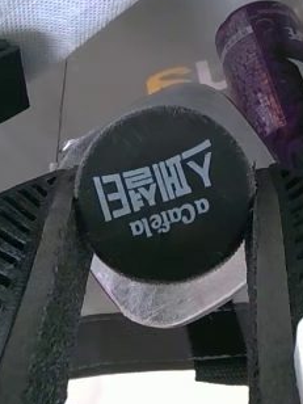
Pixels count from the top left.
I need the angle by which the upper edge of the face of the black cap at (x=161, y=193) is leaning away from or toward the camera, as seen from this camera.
5° toward the camera
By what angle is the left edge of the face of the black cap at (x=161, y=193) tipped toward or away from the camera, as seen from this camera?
4° away from the camera
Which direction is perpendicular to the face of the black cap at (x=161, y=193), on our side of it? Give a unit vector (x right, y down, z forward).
[-0.09, 0.11, -0.99]
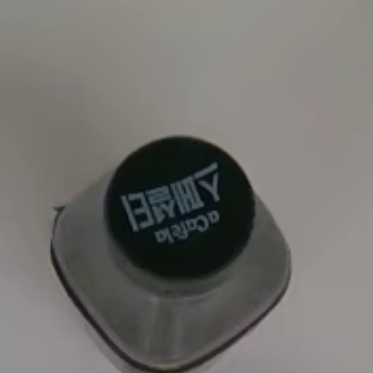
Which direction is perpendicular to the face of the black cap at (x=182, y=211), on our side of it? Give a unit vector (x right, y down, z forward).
[0.05, -0.31, -0.95]
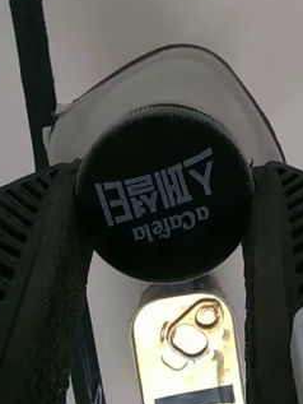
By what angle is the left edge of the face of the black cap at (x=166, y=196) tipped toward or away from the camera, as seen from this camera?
2° away from the camera
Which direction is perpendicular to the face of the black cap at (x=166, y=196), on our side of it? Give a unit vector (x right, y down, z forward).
[-0.06, 0.29, -0.95]
